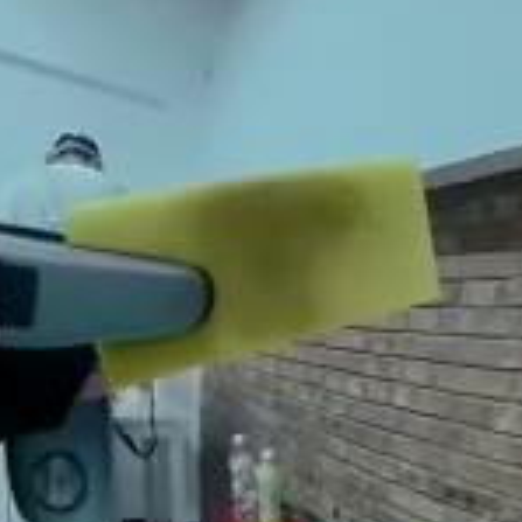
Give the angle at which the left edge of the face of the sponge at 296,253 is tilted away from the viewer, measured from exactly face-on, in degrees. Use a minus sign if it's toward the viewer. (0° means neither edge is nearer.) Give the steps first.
Normal (right, down, forward): (0.08, 0.04, -1.00)
Result: -8
